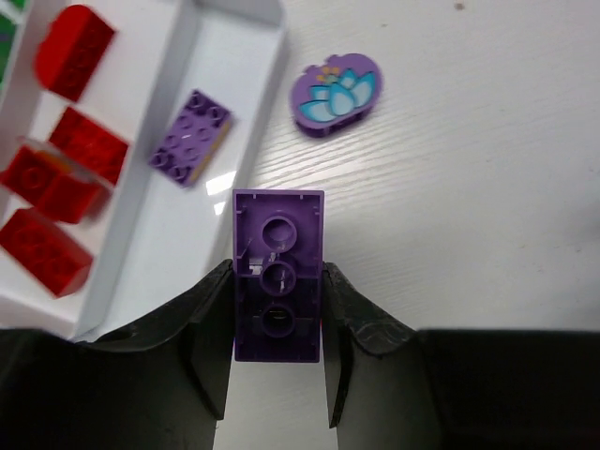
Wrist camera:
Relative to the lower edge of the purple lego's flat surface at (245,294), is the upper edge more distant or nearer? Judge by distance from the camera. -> Nearer.
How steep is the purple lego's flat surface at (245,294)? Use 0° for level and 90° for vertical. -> 5 degrees.
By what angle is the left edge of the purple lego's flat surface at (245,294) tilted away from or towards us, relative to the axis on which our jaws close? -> 0 degrees.
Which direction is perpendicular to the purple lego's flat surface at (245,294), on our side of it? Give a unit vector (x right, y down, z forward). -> x=0.02, y=0.10, z=-0.99
